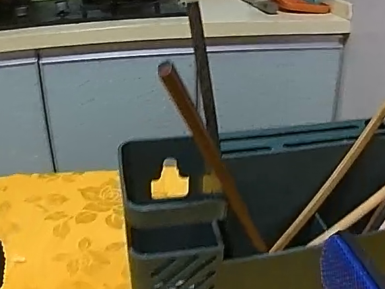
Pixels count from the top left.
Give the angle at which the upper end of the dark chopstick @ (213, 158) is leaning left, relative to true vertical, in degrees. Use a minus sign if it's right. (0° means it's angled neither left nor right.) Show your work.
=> Ends: upper (162, 63); lower (263, 254)
Axis, lower to upper (right, down, forward): x=-0.39, y=-0.70, z=-0.60
Up: x=0.00, y=-0.88, z=-0.48
Result: 23
